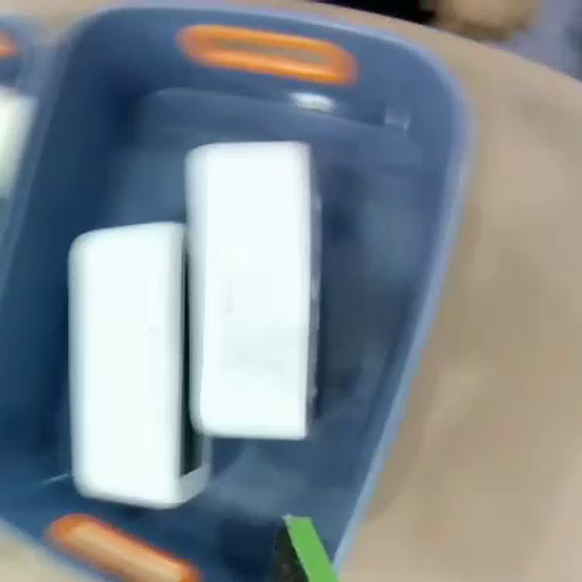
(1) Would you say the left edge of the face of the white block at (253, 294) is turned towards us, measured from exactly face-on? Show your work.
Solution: Normal (right, down, forward): x=-0.12, y=-0.11, z=-0.99
Result: No.
